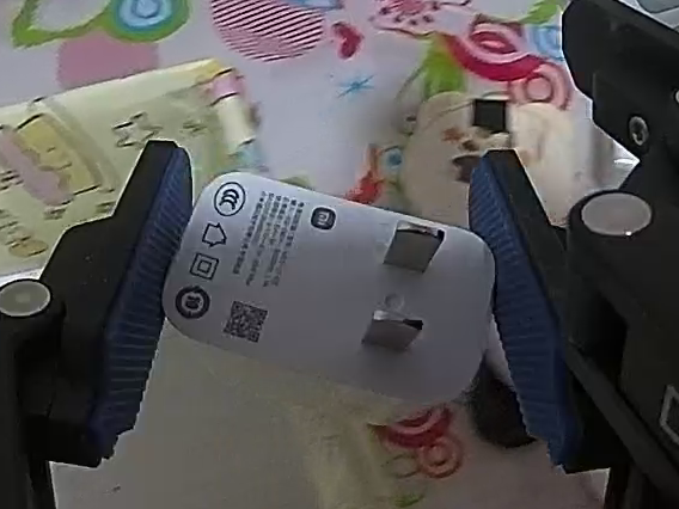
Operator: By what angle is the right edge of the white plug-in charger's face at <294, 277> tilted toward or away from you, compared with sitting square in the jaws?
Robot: 1° toward me
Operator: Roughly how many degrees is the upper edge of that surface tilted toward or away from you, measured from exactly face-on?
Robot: 13° away from me
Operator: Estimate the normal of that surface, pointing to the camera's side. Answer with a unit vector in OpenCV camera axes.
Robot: x=0.02, y=-0.25, z=-0.97
